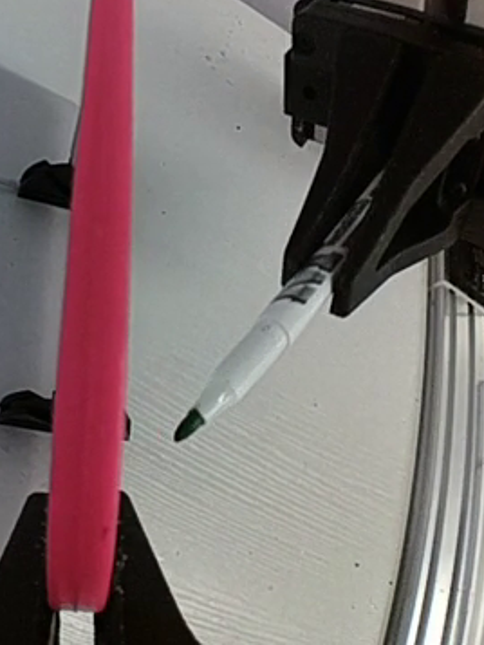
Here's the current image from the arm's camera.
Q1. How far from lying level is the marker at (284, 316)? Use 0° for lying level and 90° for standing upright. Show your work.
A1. Ends: upper (380, 181); lower (180, 445)
Axis, lower to upper (right, down, forward): (0.54, -0.66, 0.52)
Up: (0.54, -0.41, -0.74)
Result: 10°

